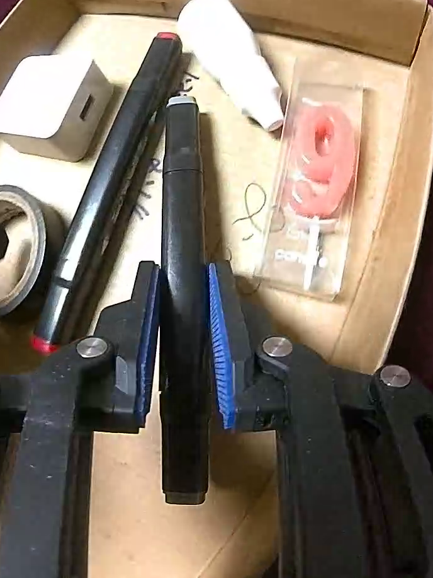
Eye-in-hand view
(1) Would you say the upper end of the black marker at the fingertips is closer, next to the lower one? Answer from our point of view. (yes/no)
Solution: no
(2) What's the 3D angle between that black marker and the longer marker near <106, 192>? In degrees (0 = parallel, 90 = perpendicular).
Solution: 22°
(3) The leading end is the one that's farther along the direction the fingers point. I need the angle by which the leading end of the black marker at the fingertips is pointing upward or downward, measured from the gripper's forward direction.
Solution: 46° up
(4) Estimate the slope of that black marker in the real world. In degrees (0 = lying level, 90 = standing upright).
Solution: 4°
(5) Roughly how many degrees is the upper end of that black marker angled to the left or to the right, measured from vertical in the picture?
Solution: 1° left
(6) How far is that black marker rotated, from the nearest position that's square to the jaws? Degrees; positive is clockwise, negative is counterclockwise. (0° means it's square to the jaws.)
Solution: -1
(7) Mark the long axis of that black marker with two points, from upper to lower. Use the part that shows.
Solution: <179, 96> and <187, 504>
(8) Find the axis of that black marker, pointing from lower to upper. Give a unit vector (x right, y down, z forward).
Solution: [-0.05, -0.98, 0.21]
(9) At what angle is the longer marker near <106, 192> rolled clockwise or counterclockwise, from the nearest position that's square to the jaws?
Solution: 22° CW
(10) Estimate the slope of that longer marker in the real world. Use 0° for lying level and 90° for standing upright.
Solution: 0°
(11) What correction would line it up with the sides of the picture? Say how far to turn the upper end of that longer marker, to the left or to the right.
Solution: turn it 22° left
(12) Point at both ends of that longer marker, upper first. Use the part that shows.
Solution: <174, 33> and <47, 354>
